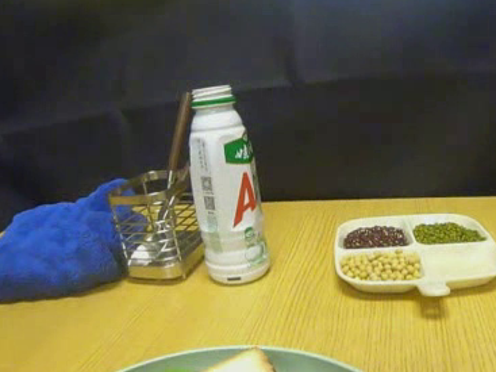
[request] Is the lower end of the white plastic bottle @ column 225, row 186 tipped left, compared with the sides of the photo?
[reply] no
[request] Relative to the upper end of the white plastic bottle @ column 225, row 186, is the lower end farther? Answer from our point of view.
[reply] yes
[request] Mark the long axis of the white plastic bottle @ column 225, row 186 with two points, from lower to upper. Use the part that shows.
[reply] column 241, row 283 and column 212, row 88
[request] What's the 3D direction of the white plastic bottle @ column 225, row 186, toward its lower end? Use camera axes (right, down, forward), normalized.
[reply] [0.12, 0.98, 0.16]
